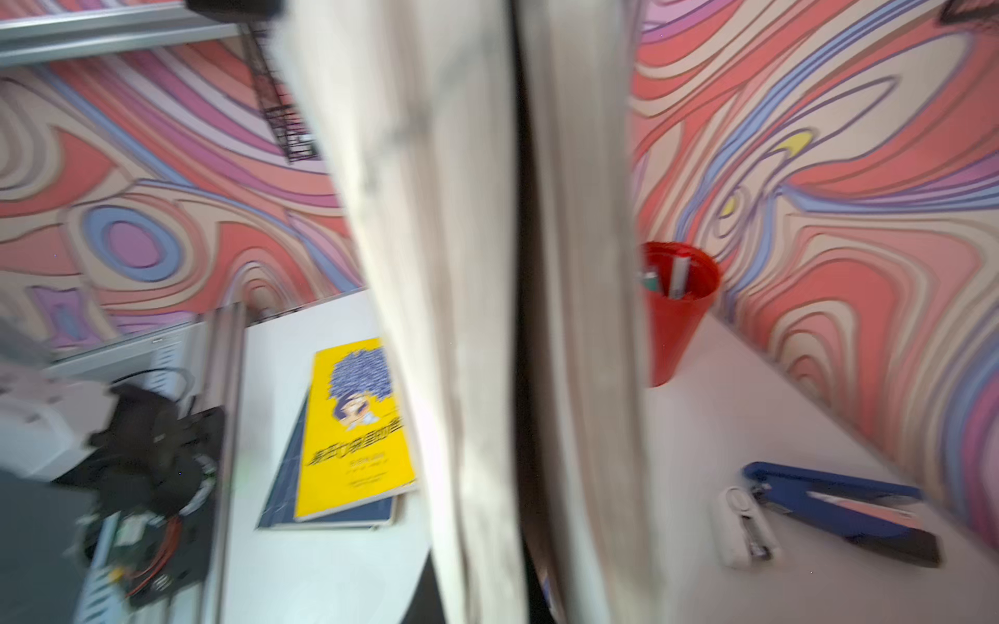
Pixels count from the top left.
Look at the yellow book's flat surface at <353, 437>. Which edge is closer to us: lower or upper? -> The lower edge
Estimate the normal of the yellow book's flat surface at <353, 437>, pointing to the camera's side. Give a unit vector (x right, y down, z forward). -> (-0.07, -0.68, -0.73)
